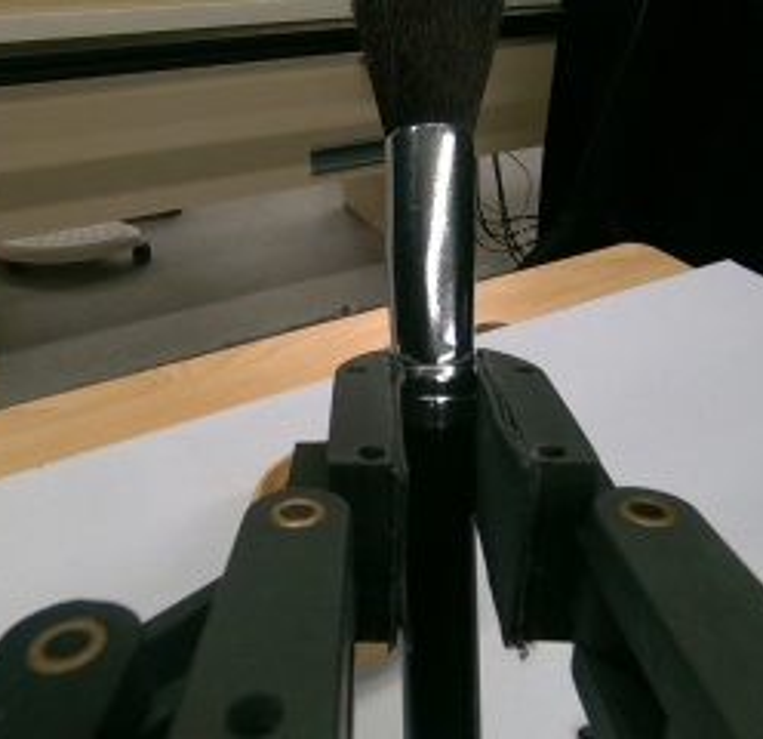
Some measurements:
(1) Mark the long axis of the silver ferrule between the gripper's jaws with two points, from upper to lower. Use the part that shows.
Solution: (427, 124) and (436, 426)
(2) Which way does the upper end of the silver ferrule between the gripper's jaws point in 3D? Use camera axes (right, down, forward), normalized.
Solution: (-0.03, -1.00, 0.00)
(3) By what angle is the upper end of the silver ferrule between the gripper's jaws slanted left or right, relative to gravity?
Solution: 7 degrees left
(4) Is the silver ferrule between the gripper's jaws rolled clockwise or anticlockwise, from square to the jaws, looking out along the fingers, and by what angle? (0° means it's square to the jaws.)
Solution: 2 degrees anticlockwise
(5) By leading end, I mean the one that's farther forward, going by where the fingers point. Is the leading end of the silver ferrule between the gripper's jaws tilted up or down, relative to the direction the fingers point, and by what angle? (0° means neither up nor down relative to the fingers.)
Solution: 73 degrees up
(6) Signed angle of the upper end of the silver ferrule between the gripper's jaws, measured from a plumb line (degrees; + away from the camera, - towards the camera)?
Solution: 35
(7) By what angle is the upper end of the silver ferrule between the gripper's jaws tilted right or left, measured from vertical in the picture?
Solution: 2 degrees left
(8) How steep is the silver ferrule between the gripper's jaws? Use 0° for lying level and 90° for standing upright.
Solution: 55 degrees
